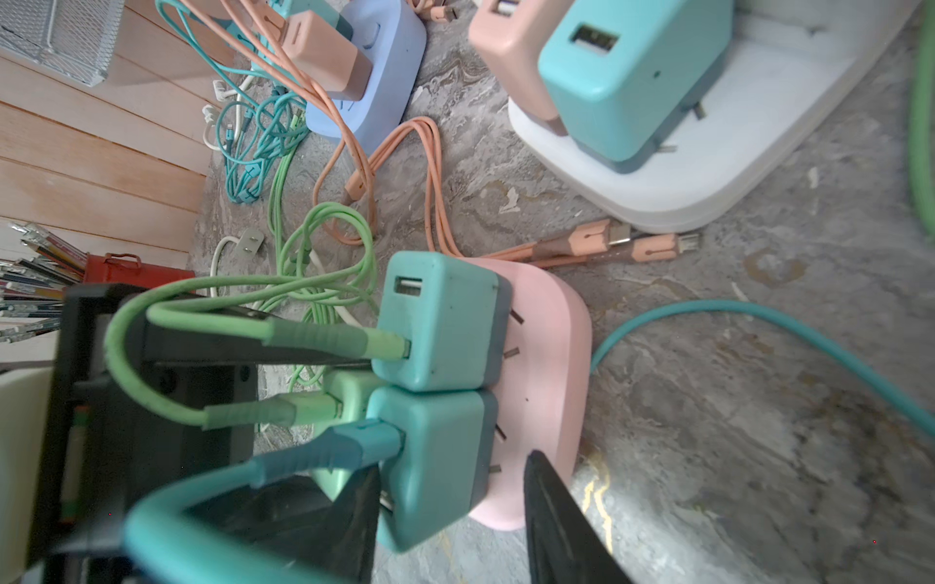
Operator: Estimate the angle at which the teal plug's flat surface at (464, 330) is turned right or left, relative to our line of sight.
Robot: 46 degrees right
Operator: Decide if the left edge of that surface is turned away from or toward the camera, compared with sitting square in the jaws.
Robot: toward
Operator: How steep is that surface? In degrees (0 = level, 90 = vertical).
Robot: 81 degrees
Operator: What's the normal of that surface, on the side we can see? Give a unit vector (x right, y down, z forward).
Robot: (0.72, 0.10, -0.69)
